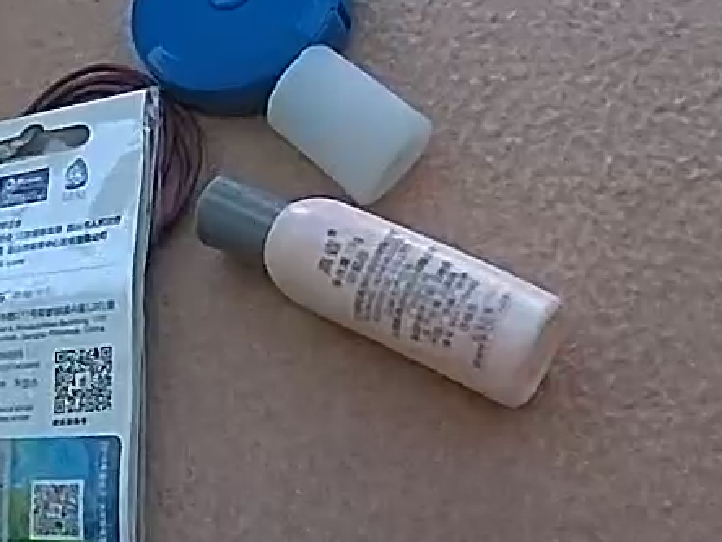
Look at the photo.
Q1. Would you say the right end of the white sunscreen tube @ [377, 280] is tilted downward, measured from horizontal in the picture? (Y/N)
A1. Y

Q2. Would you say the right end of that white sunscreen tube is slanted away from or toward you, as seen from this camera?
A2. toward me

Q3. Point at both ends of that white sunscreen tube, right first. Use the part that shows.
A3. [551, 367] and [200, 198]

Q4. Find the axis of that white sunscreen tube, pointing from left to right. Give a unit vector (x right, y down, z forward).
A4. (0.81, 0.38, -0.44)

